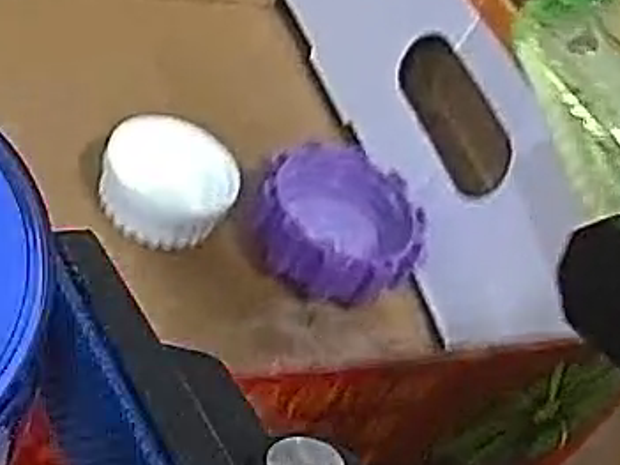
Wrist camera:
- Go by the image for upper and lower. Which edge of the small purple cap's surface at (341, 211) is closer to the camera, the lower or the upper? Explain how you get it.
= Normal (right, down, forward): x=0.40, y=-0.64, z=-0.65
Result: lower
